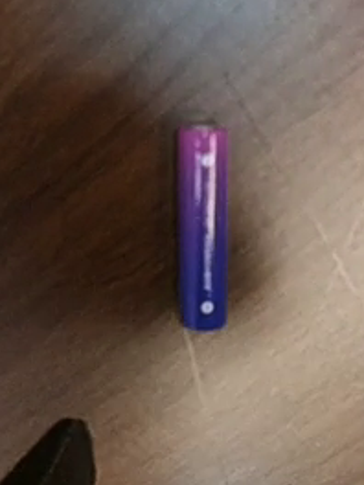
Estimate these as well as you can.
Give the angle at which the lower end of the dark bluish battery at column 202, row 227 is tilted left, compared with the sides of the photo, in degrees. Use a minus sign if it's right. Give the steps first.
Ends: lower column 202, row 329; upper column 203, row 125
Result: 0
